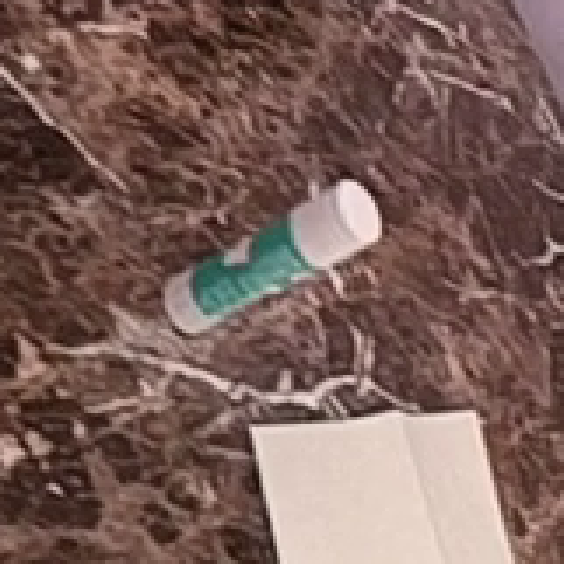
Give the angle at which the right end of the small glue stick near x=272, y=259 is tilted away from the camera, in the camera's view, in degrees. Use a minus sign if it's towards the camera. -35
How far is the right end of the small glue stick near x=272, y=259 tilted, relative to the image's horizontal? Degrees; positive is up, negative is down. 27
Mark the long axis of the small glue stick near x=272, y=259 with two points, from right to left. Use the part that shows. x=376, y=204 and x=167, y=312
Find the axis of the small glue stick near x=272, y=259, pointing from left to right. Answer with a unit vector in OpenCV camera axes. [0.75, -0.35, -0.56]
